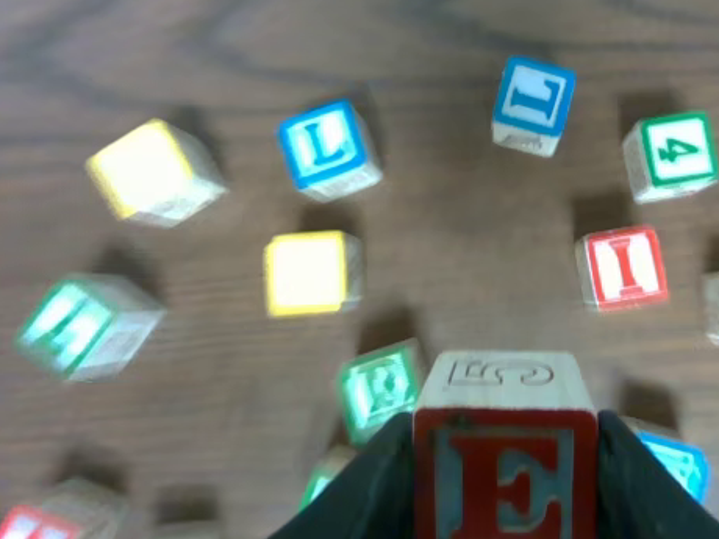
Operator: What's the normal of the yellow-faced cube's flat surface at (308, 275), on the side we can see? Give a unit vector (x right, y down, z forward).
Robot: x=-0.26, y=-0.03, z=-0.96
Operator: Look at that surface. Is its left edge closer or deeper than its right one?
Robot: Deeper.
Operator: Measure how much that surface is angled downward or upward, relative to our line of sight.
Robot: 1° up.
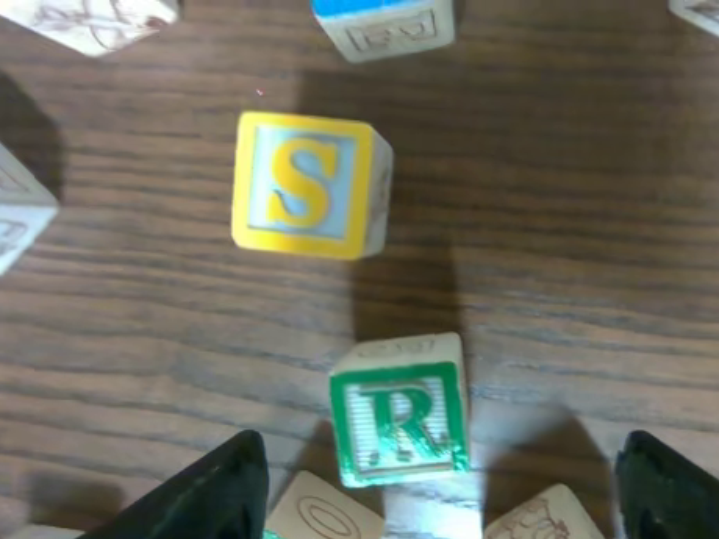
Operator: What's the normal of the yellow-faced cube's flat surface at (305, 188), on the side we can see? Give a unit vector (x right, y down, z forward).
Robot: x=-0.21, y=0.08, z=-0.97
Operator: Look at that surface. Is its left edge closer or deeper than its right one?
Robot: Deeper.
